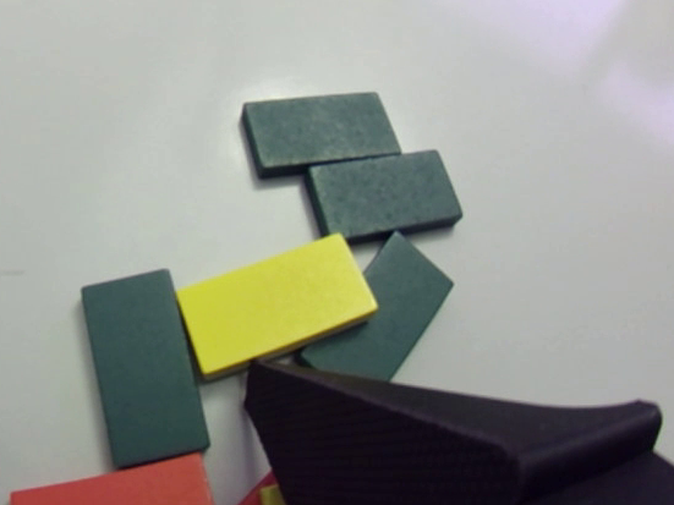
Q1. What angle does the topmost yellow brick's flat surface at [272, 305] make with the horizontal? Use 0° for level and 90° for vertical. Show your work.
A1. Normal (right, down, forward): x=0.19, y=-0.38, z=-0.91
Up: x=0.30, y=-0.37, z=-0.88
Result: 7 deg

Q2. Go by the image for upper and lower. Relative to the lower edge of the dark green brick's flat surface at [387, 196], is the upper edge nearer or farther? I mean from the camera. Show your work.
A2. Normal (right, down, forward): x=0.31, y=-0.37, z=-0.88
Result: farther

